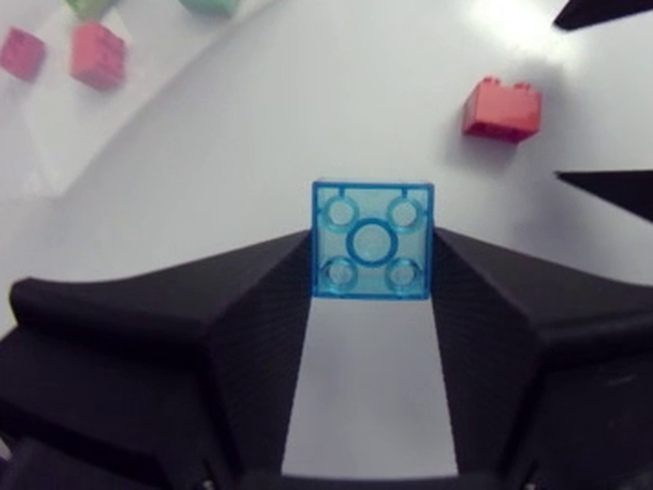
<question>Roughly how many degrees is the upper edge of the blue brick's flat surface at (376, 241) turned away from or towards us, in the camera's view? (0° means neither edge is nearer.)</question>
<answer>8° towards us</answer>
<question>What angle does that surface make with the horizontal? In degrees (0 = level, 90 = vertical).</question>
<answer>4°</answer>
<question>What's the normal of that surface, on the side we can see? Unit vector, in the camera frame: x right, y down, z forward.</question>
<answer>x=-0.12, y=0.14, z=-0.98</answer>
